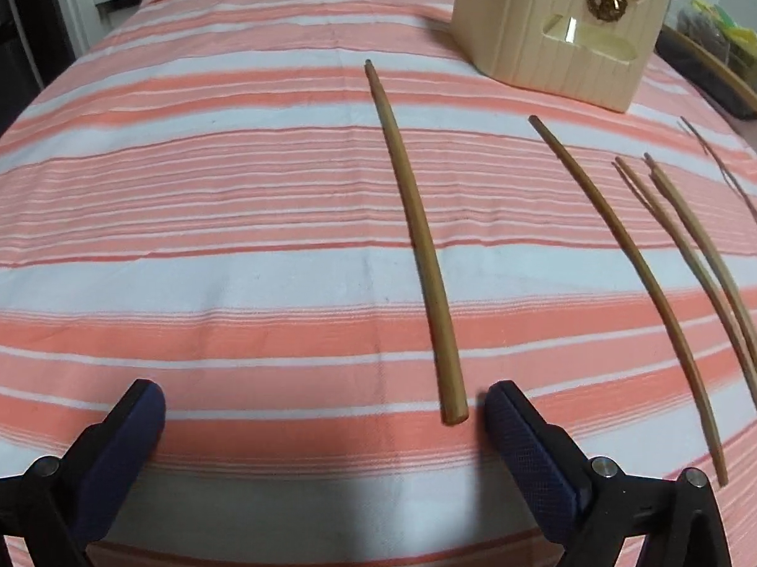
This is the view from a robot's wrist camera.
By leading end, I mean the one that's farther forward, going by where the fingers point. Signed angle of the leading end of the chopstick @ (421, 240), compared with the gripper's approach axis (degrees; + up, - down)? 40
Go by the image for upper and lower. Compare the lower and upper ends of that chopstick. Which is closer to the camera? Lower.
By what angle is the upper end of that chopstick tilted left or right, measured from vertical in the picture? Left by 14 deg.
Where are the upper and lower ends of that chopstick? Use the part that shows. (367, 60) and (458, 424)
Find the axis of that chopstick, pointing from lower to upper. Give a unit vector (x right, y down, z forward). [-0.11, -0.83, 0.55]
